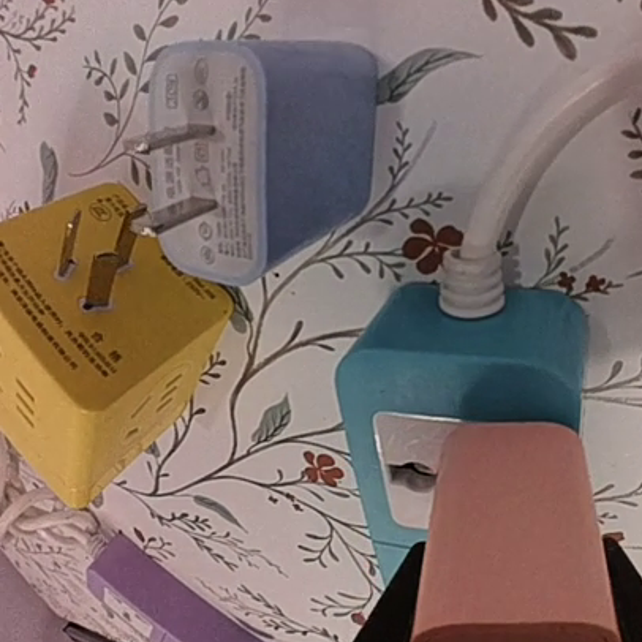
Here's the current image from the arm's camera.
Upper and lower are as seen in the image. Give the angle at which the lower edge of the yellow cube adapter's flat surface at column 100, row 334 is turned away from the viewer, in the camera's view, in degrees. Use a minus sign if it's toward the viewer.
-38
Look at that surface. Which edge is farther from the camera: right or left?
Right.
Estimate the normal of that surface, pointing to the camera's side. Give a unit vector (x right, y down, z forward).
[0.46, -0.62, -0.63]
